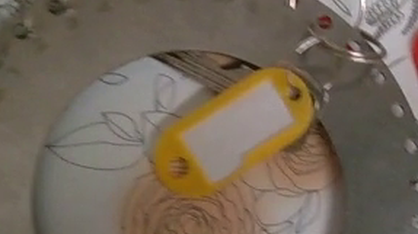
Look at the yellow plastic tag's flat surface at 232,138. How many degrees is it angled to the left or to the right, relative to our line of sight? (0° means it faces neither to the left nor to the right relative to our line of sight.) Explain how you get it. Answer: Normal (right, down, forward): [-0.10, -0.08, -0.99]
Result: To the left by 4°.
